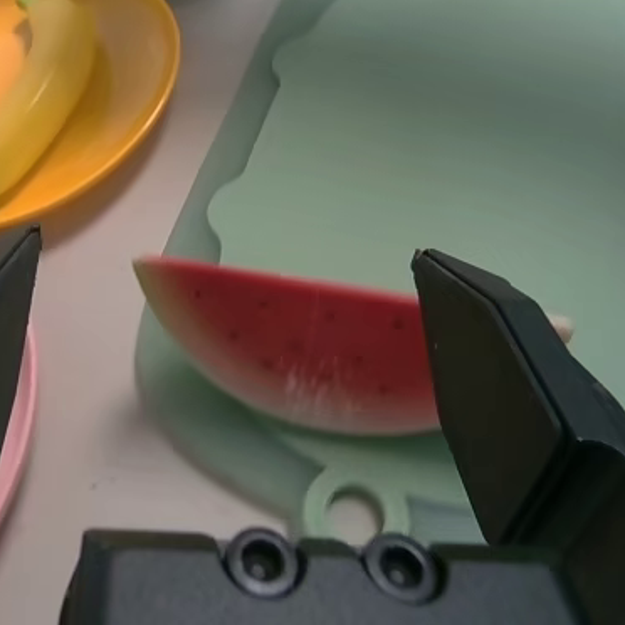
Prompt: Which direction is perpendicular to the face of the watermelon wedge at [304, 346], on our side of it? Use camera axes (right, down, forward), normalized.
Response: [-0.16, 0.62, -0.77]

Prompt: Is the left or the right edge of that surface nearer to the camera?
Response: right

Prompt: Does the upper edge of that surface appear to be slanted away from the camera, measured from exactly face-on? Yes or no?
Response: no

